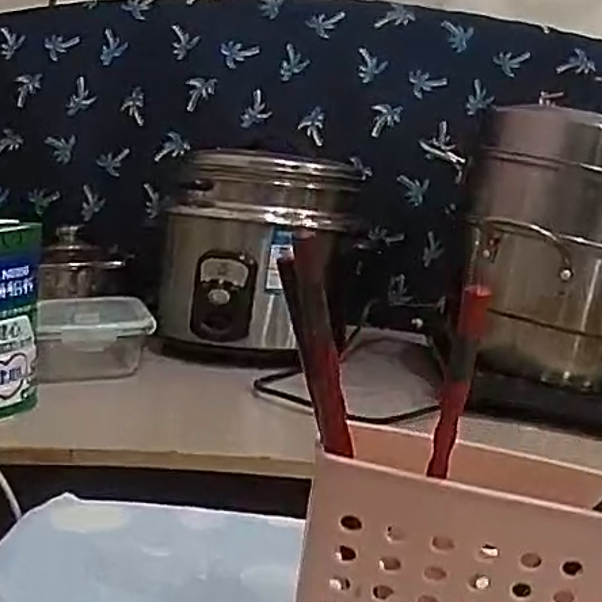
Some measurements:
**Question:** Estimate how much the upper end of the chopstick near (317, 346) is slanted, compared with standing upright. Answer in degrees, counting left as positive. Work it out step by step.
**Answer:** Ends: upper (294, 235); lower (341, 459)
Axis, lower to upper (right, down, forward): [-0.19, -0.90, -0.40]
Up: [0.13, -0.98, -0.17]
Result: 18

